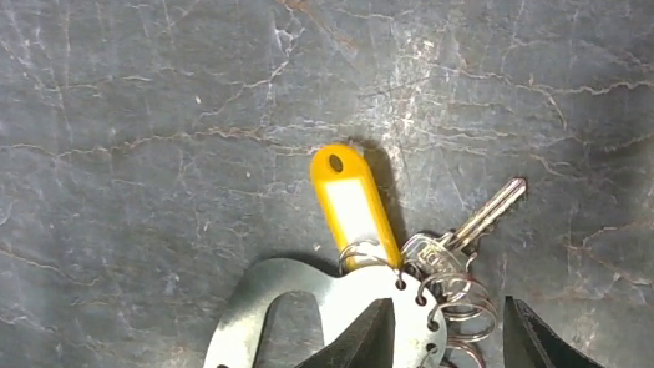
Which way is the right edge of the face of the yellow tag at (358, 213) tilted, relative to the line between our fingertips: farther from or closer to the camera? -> Closer to the camera
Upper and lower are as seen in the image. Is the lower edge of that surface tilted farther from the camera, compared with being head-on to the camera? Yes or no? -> Yes
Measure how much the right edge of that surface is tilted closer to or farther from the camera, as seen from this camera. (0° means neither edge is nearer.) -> Closer to the camera by 25 degrees
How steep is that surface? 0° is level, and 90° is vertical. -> 6 degrees
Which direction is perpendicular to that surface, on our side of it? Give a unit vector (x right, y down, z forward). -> [-0.44, 0.33, -0.84]
